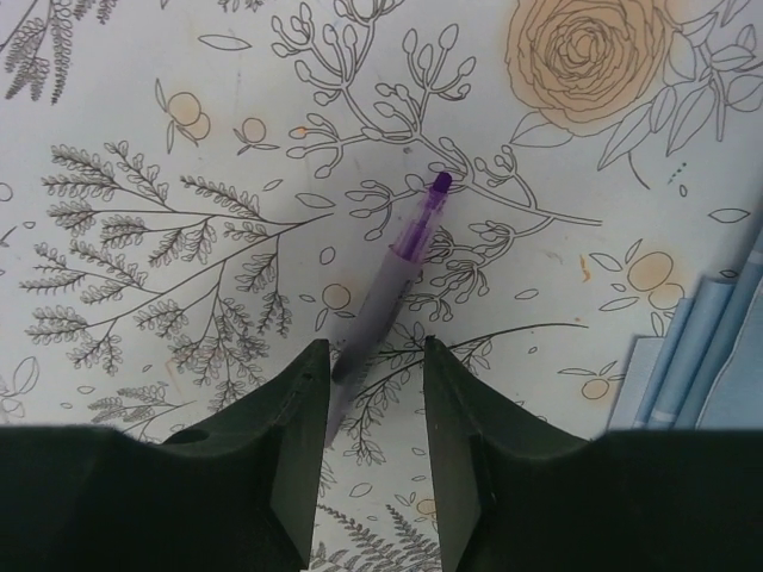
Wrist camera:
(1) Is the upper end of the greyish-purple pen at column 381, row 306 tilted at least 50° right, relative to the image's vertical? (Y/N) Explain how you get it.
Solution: Ends: upper column 445, row 172; lower column 317, row 442
Result: N
